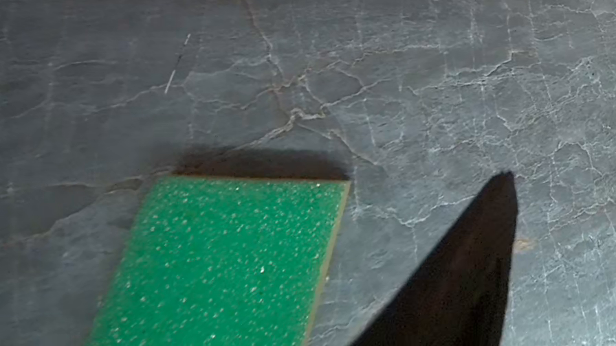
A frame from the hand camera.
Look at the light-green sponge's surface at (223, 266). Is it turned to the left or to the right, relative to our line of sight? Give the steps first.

Normal (right, down, forward): x=-0.12, y=0.06, z=-0.99
Result: To the left

